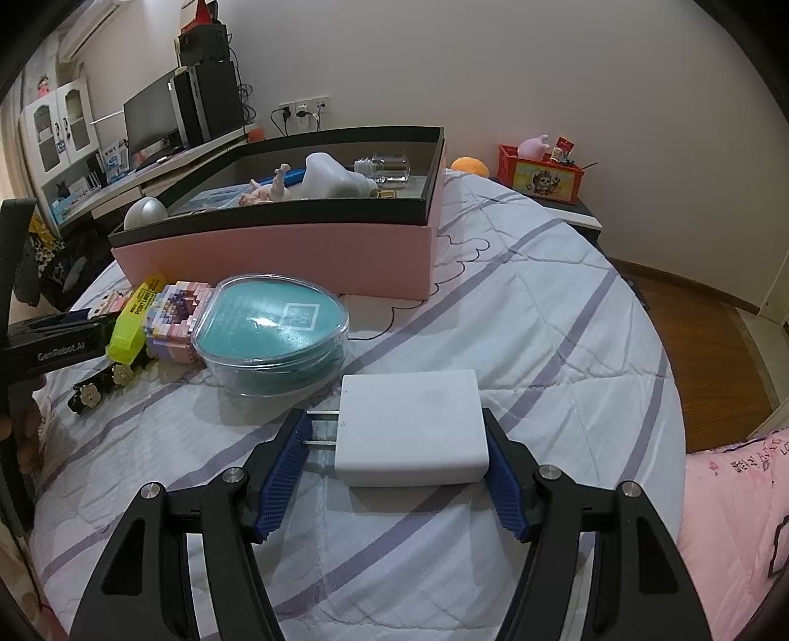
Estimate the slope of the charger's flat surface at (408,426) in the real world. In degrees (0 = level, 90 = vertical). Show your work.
Normal (right, down, forward): x=-0.06, y=-0.72, z=-0.69
Up: x=-0.06, y=-0.71, z=-0.70
Result: 1°
